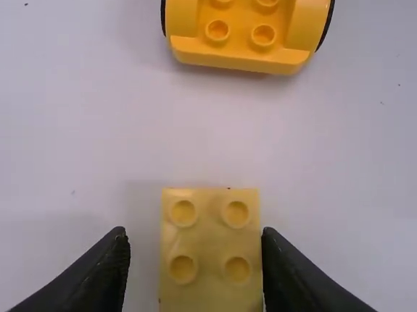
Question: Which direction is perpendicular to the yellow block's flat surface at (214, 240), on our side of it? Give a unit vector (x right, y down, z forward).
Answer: x=0.02, y=-0.19, z=-0.98

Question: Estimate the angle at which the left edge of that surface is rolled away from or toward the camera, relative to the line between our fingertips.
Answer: Away by 2 degrees

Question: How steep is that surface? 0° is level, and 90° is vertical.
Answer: 2 degrees

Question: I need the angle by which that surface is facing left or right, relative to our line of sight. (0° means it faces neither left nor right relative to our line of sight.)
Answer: Right by 2 degrees

